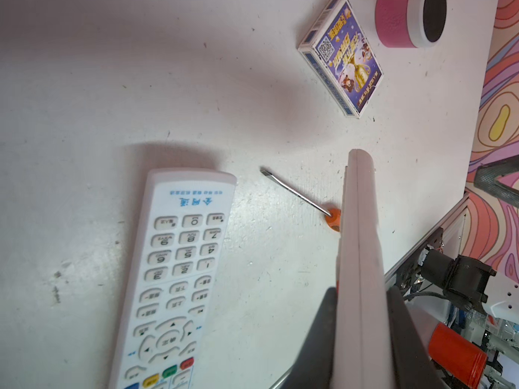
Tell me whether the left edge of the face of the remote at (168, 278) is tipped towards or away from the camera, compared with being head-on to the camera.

Towards the camera.

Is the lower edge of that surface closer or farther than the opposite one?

Farther.

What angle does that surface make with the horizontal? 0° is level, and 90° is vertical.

2°.

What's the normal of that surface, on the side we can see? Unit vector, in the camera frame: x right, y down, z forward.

x=0.47, y=0.37, z=-0.80

